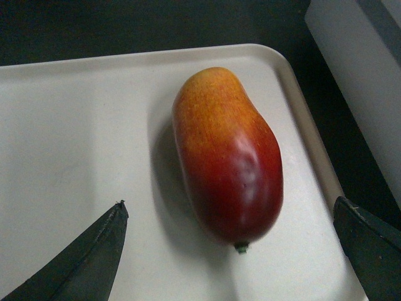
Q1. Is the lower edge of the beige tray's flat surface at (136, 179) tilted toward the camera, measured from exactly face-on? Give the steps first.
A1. Normal (right, down, forward): (0.01, -0.42, -0.91)
Result: Yes.

